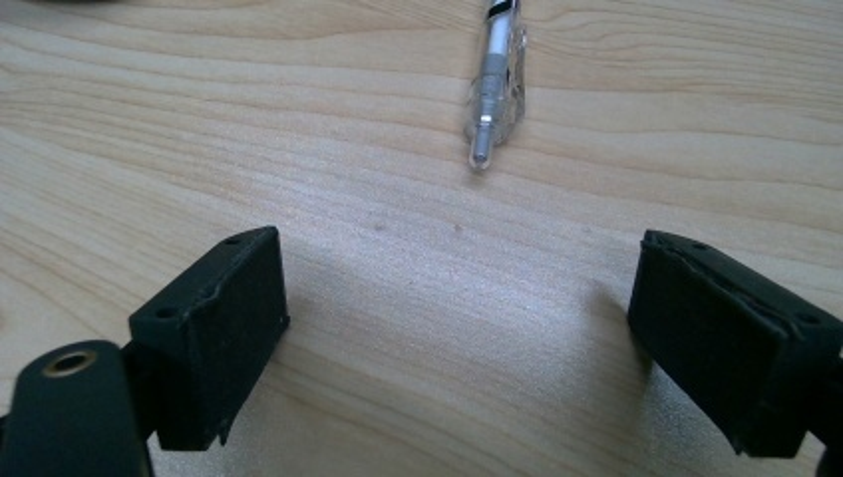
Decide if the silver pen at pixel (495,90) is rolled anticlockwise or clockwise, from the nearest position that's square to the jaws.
Clockwise.
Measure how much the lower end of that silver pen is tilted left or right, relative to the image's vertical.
Left by 10 degrees.
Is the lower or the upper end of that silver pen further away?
The upper end.
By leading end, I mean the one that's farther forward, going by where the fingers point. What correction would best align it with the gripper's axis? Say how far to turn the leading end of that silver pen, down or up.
Turn it down by 47 degrees.
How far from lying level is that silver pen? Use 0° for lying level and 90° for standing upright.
2 degrees.
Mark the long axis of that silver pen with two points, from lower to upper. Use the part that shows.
(481,170) and (511,0)
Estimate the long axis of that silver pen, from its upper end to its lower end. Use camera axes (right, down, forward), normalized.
x=-0.21, y=0.89, z=-0.41
